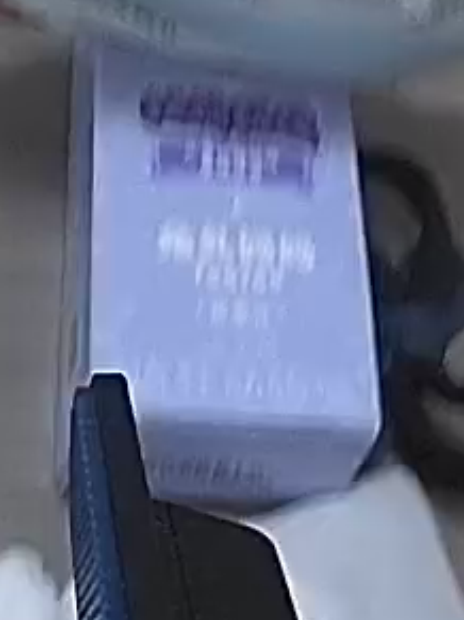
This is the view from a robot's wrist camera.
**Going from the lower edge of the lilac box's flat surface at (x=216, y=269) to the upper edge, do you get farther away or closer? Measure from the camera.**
farther away

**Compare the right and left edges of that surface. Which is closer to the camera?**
the left edge

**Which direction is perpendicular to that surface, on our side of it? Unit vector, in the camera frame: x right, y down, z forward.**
x=0.24, y=-0.47, z=-0.85

